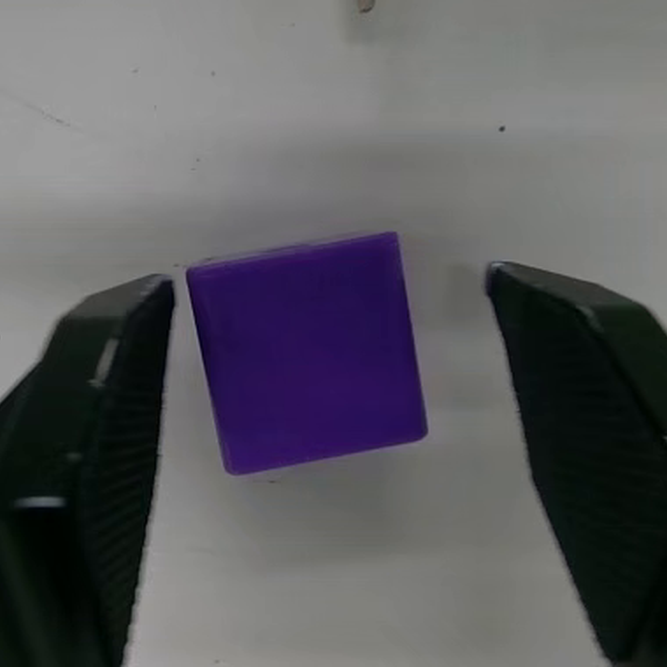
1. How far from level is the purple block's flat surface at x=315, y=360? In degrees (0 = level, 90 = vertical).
8 degrees
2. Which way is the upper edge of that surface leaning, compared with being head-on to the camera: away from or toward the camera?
toward
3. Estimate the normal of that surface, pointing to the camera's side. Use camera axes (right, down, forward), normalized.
(0.01, 0.18, -0.98)
